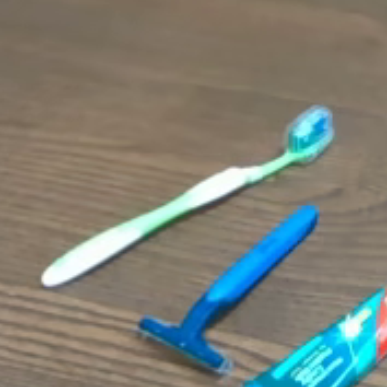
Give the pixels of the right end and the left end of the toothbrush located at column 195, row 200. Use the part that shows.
column 338, row 128 and column 39, row 277

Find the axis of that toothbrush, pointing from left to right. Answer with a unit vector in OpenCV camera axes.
[0.78, -0.39, 0.49]

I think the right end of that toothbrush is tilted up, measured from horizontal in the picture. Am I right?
yes

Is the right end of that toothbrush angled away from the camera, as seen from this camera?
yes

